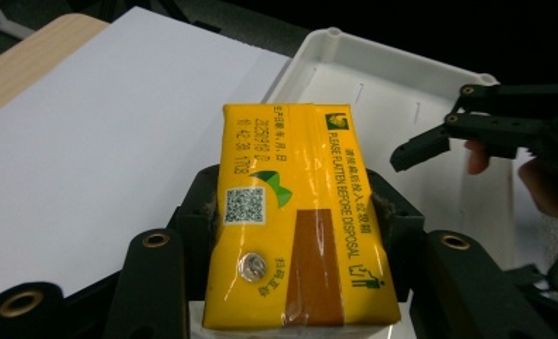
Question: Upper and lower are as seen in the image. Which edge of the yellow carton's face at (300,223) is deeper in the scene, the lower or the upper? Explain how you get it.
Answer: Normal (right, down, forward): (0.10, -0.54, -0.84)
Result: upper

